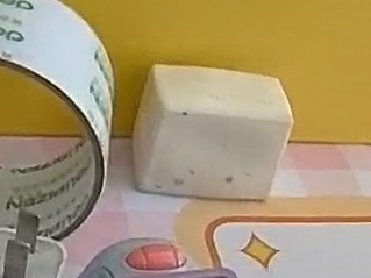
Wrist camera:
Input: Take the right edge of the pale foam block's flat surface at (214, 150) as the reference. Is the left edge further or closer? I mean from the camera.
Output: closer
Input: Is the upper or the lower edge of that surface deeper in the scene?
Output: lower
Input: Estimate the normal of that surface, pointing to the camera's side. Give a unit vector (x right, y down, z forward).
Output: x=0.18, y=0.56, z=-0.81
